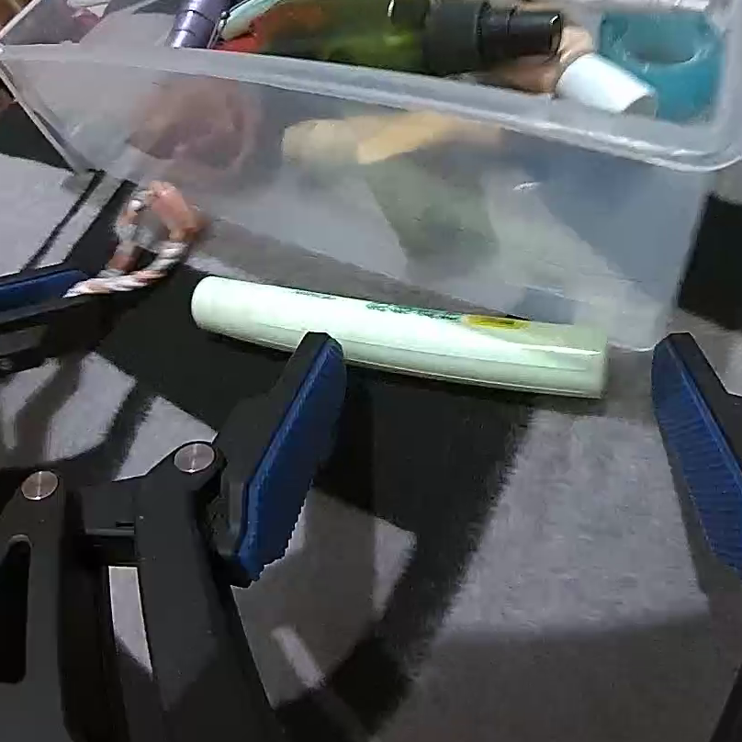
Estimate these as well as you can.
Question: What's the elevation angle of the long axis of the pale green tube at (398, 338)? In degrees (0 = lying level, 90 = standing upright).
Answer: 0 degrees

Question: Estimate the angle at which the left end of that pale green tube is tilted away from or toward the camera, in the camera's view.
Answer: 26 degrees away

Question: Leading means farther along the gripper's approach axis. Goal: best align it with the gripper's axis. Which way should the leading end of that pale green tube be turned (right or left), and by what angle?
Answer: turn it 75 degrees right

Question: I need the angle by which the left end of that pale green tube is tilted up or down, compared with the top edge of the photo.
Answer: 10 degrees up

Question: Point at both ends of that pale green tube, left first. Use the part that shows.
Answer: (192, 293) and (608, 369)

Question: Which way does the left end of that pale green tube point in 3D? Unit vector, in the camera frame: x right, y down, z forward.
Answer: x=-0.89, y=-0.18, z=0.41

